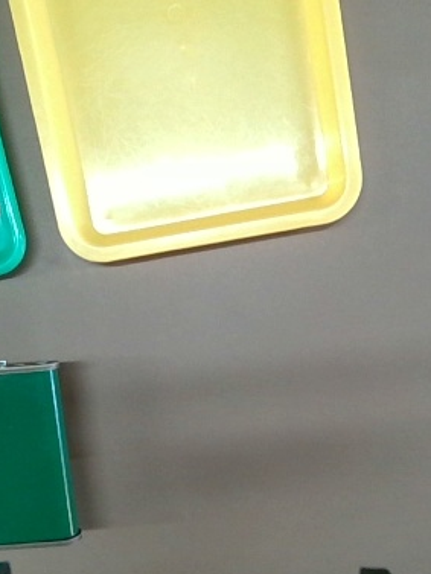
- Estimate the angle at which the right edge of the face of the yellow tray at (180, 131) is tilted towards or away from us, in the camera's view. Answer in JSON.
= {"direction": "towards", "degrees": 4}
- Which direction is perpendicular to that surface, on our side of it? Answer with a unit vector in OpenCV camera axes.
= x=-0.02, y=0.05, z=-1.00
